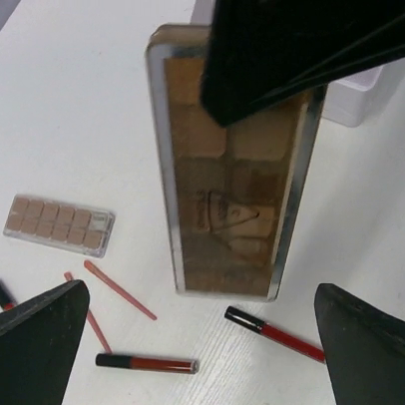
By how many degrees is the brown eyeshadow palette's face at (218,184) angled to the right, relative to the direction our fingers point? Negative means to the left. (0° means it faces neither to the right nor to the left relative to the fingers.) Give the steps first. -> Normal (right, down, forward): x=-0.17, y=0.67, z=-0.73
Fingers: x=0.03, y=-0.70, z=0.72
Result: -8
